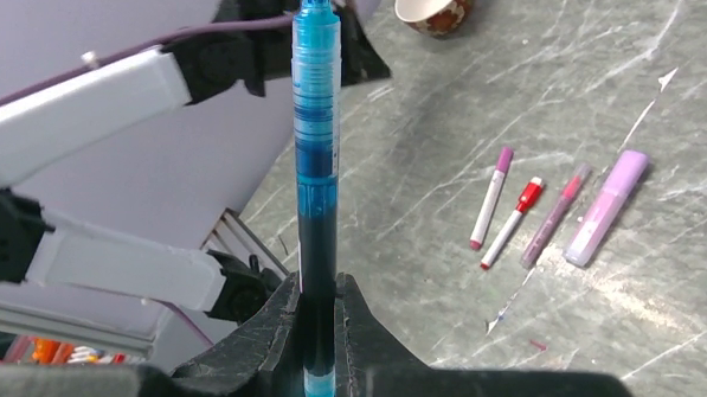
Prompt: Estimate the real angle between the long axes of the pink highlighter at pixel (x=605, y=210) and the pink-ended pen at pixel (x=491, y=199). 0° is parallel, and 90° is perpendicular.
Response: 15°.

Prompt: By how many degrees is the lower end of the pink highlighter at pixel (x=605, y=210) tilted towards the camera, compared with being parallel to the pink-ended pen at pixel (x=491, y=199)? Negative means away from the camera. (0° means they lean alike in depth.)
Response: -9

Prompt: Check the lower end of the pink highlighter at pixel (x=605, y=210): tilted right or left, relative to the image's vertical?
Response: Left.

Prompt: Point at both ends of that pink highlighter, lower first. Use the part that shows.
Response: (x=573, y=263) and (x=639, y=152)

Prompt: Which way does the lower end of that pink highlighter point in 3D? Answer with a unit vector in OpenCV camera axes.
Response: (-0.49, 0.87, 0.00)

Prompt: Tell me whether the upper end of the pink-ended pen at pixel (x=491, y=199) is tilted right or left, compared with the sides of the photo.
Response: Right.

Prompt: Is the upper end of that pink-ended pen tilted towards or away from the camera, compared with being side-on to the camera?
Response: Away from the camera.

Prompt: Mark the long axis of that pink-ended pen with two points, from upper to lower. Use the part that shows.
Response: (x=508, y=147) and (x=473, y=249)

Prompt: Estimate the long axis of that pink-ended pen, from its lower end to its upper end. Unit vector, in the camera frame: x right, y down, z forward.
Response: (0.36, -0.90, 0.23)

